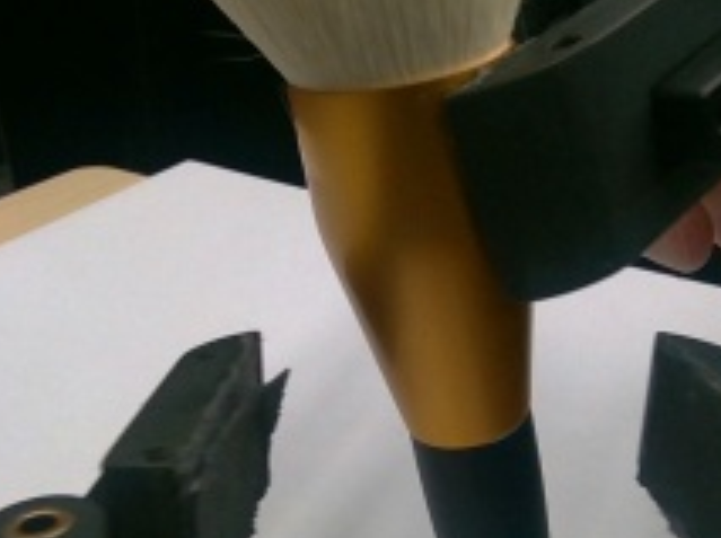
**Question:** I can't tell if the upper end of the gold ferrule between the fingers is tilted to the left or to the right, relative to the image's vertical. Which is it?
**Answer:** Left.

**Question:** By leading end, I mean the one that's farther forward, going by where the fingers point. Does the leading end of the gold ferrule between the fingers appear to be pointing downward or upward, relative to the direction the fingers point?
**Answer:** Down.

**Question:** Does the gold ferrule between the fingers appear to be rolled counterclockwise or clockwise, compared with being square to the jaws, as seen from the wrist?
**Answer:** CCW.

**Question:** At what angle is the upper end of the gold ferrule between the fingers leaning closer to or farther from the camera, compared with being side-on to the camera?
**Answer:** 28° closer.

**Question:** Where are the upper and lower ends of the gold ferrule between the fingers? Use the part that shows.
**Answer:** (x=343, y=67) and (x=485, y=443)

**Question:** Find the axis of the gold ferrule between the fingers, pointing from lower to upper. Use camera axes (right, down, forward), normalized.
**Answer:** (-0.36, -0.83, -0.42)

